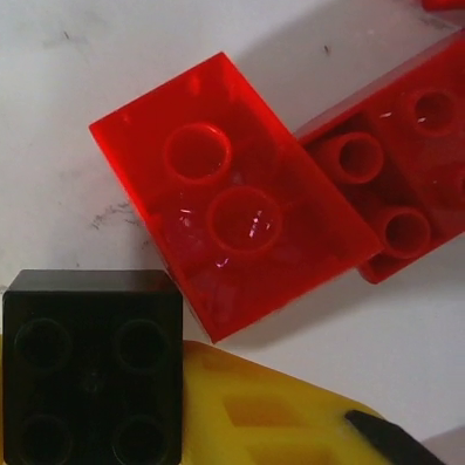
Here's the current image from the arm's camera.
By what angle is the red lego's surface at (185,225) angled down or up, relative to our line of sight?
1 degree up
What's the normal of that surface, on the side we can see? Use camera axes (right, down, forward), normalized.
[0.16, 0.00, -0.99]
